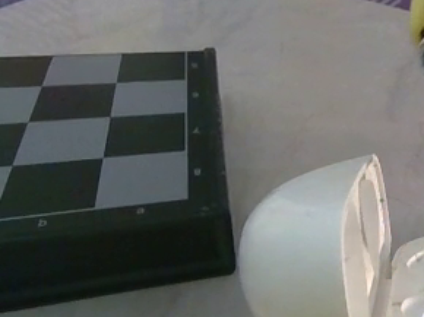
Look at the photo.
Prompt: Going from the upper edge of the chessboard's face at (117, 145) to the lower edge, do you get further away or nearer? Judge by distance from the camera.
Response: nearer

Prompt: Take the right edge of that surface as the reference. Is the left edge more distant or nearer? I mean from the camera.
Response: more distant

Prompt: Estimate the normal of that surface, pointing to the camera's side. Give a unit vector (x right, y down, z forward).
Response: (-0.09, -0.80, -0.60)

